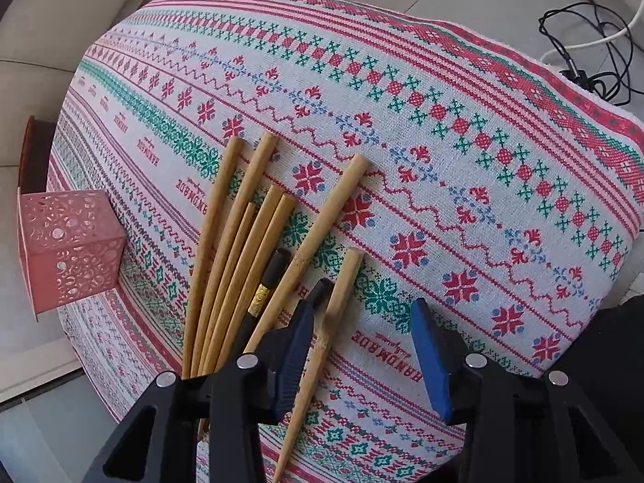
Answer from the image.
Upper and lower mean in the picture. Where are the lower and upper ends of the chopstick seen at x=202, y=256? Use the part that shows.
x=187, y=378 and x=237, y=137
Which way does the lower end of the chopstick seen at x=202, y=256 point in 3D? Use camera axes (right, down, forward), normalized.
[-0.34, 0.91, 0.24]
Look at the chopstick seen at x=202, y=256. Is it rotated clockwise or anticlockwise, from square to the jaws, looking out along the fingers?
Clockwise.
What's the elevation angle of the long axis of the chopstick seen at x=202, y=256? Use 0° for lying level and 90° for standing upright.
2 degrees.
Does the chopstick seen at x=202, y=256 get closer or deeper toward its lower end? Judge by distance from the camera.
Deeper.
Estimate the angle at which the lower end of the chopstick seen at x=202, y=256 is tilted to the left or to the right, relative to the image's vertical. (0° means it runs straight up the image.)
12 degrees to the left.
